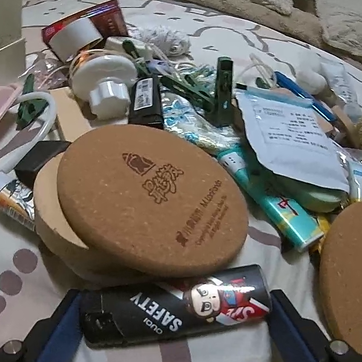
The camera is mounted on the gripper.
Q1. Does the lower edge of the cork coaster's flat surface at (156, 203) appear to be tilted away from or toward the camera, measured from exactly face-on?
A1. Toward the camera

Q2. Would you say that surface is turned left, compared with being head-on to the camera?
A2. No

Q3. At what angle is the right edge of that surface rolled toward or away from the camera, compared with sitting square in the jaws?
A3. 20° away from the camera

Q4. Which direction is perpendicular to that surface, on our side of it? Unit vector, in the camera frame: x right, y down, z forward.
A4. (0.38, -0.72, -0.58)

